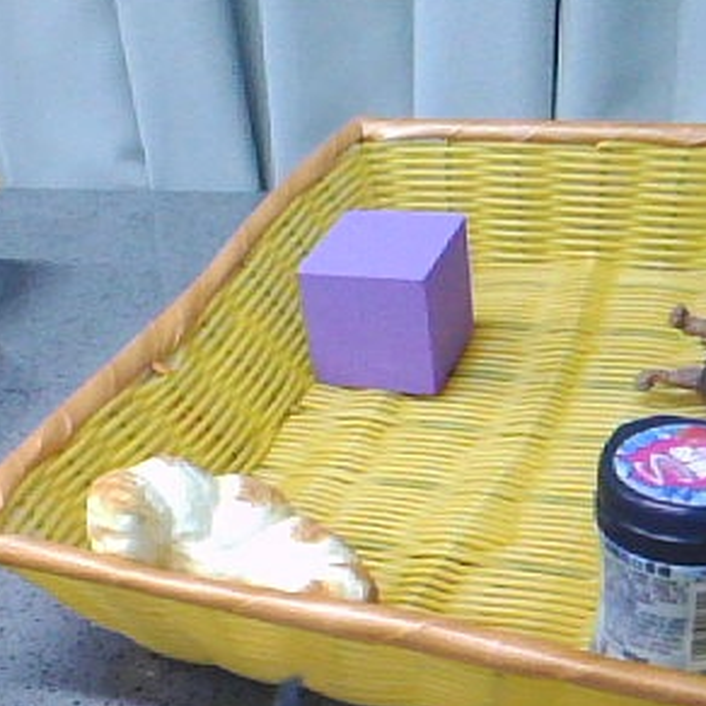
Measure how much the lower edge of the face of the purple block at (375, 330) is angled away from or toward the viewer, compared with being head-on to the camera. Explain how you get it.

Normal (right, down, forward): x=-0.33, y=0.54, z=-0.77
Result: away by 34°

